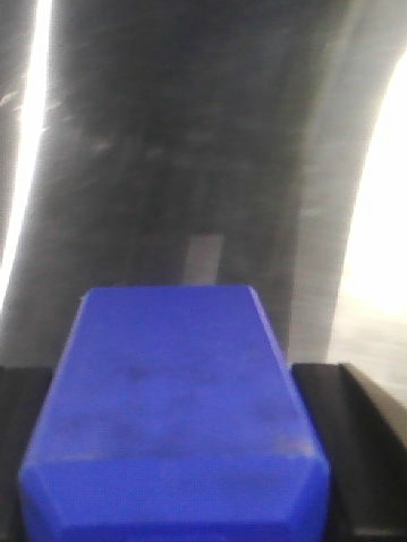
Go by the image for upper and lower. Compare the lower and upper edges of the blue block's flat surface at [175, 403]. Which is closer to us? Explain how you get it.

Normal (right, down, forward): x=-0.03, y=-0.92, z=-0.40
Result: Lower.

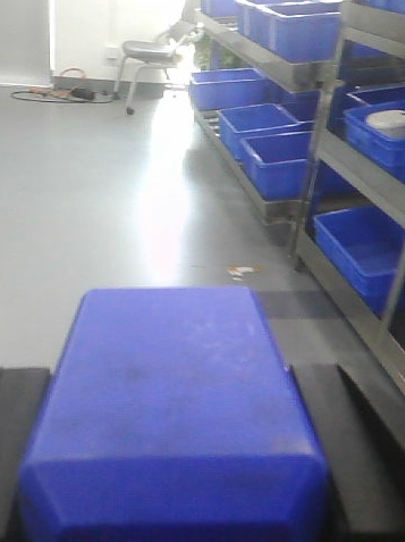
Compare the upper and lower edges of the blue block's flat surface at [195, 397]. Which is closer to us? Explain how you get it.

Normal (right, down, forward): x=0.03, y=-0.87, z=-0.49
Result: Lower.

